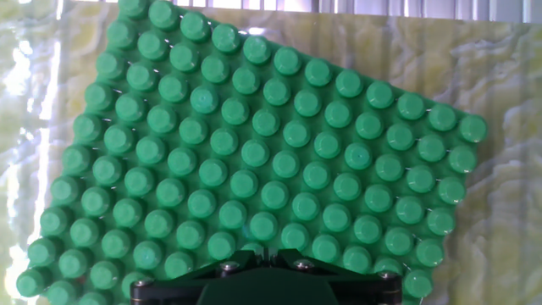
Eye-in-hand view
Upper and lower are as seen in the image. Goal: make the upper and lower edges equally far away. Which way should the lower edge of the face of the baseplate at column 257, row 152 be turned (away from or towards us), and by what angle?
Turn it 1 deg away from us.
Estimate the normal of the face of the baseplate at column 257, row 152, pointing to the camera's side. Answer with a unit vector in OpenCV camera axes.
[0.02, -0.01, -1.00]
